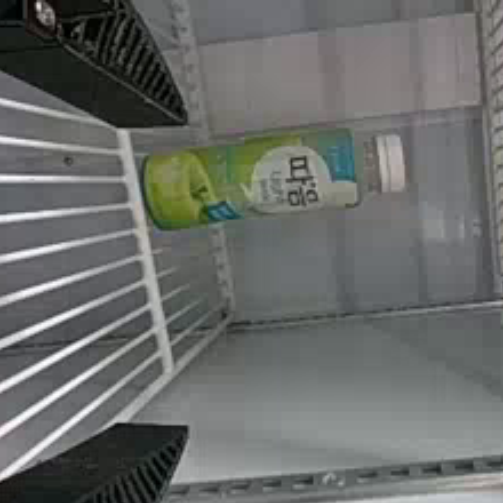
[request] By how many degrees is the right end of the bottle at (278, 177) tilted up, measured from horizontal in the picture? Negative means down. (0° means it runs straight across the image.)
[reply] 8
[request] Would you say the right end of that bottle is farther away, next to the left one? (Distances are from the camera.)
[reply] No.
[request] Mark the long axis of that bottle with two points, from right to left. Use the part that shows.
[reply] (403, 159) and (144, 196)
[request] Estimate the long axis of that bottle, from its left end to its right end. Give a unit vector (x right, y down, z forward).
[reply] [0.96, -0.14, -0.24]
